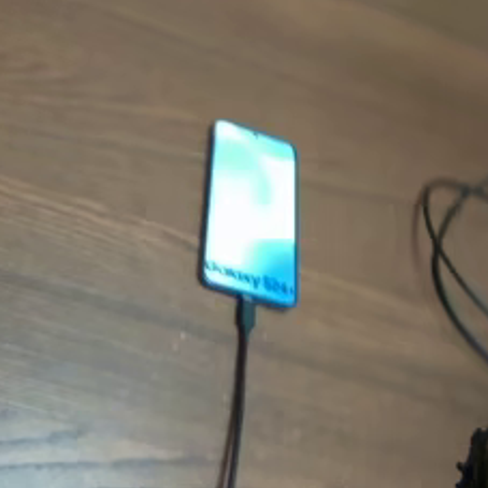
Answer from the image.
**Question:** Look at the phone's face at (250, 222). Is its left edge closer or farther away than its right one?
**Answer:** closer

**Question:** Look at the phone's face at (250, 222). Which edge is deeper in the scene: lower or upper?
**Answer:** the upper edge

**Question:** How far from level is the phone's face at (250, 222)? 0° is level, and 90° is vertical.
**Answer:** 1°

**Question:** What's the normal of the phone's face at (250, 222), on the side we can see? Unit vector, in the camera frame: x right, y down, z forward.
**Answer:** (0.47, -0.49, -0.74)

